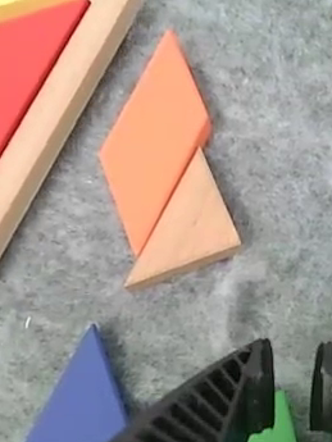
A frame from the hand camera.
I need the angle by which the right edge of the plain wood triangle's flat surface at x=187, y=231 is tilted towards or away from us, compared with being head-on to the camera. 9° towards
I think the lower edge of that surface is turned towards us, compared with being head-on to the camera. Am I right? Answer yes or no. Yes
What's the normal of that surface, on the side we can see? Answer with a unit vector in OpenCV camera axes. [-0.18, -0.32, -0.93]
